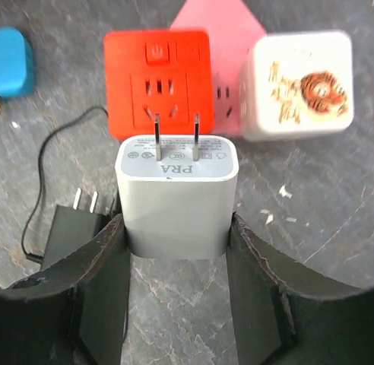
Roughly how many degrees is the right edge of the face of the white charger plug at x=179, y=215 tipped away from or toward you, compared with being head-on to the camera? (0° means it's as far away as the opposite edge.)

1 degree away

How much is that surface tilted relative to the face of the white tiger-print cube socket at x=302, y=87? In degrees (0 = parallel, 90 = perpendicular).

40 degrees

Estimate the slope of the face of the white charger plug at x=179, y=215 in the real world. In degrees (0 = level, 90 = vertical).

51 degrees

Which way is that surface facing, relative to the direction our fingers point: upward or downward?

up

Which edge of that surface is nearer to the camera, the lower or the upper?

upper

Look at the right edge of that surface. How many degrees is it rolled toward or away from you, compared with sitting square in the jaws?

1 degree away

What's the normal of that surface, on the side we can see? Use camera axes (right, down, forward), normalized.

(0.03, 0.66, -0.75)

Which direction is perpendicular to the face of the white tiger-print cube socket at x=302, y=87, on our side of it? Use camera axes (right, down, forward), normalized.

(0.06, 0.02, -1.00)

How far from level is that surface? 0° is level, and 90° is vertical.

11 degrees

